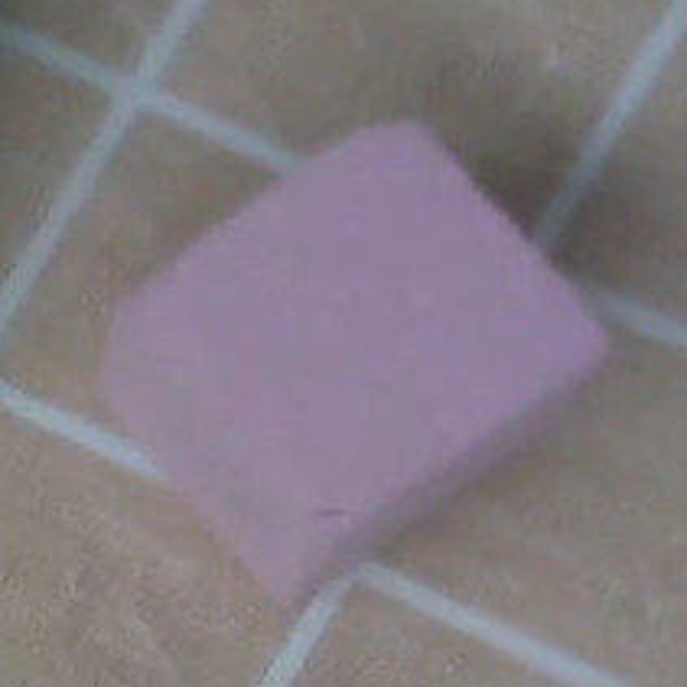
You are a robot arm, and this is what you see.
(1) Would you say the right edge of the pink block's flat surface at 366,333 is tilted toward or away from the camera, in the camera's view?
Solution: Away from the camera.
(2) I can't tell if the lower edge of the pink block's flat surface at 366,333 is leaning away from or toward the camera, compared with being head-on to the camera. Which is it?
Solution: Toward the camera.
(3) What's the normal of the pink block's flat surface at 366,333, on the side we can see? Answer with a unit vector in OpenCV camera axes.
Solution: [0.13, -0.29, -0.95]
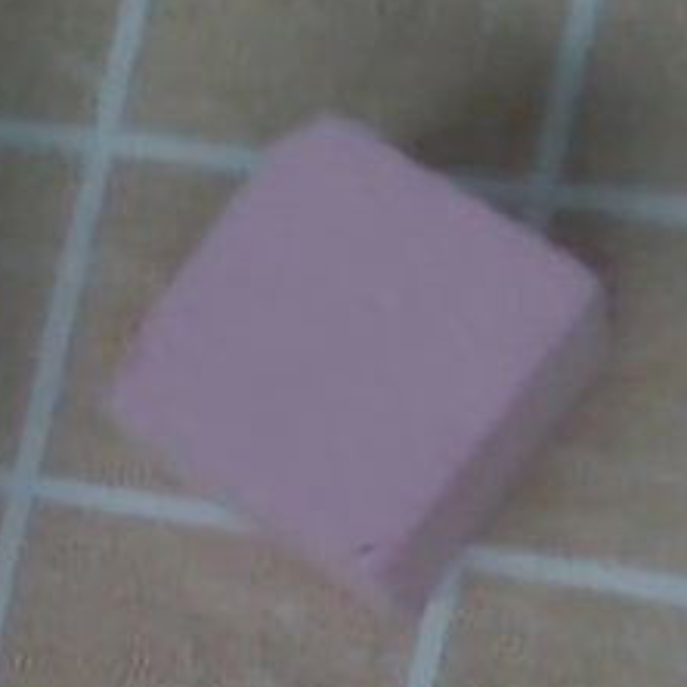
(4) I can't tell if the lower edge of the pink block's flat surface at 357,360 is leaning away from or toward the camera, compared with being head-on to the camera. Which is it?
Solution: Toward the camera.
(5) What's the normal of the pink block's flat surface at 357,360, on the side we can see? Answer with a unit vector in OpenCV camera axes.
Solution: [-0.12, -0.22, -0.97]
